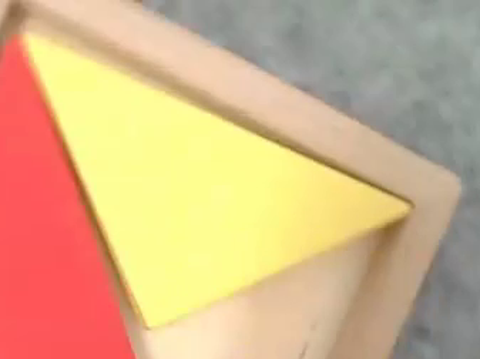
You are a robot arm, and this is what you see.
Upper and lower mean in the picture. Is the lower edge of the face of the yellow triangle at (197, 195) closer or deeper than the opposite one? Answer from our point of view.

closer

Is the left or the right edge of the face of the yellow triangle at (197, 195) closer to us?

left

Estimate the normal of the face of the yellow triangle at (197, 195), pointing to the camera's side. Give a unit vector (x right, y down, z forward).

x=0.36, y=-0.18, z=-0.92

